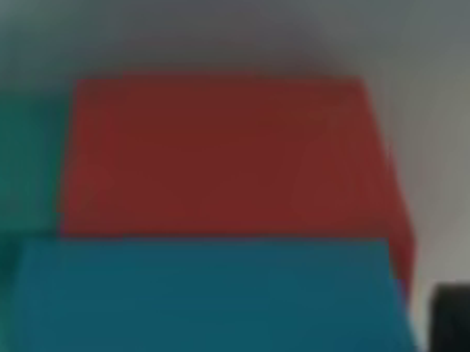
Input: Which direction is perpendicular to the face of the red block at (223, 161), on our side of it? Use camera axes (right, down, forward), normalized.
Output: [0.03, -0.86, -0.51]
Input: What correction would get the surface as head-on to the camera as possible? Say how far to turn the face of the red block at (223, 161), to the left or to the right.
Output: turn it left by 3°
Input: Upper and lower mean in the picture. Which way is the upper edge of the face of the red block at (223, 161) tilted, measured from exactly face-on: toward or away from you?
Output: away
